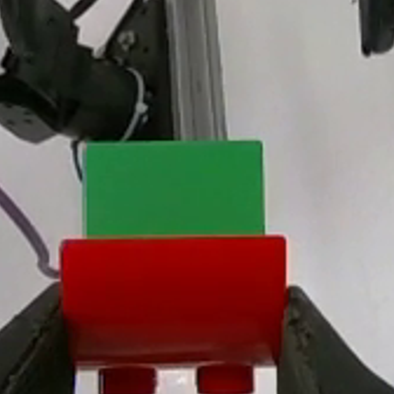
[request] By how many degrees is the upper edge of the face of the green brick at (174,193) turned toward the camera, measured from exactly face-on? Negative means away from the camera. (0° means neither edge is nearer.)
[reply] -12
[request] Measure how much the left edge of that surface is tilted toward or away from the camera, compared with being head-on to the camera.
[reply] 1 degree toward the camera.
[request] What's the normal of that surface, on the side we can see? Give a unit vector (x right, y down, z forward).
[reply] (0.03, -0.21, -0.98)
